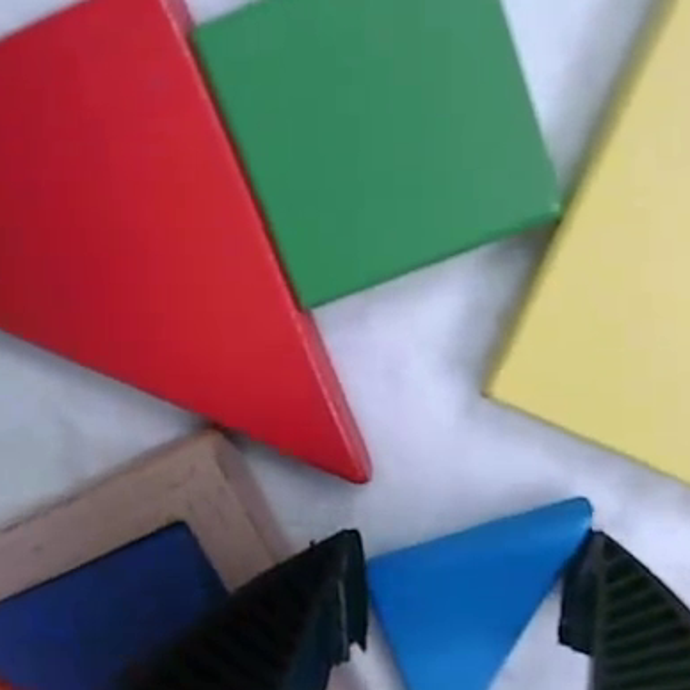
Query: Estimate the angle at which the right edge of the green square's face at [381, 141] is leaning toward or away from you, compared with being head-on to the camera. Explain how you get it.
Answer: Normal (right, down, forward): x=-0.12, y=0.24, z=-0.96
Result: 4° toward
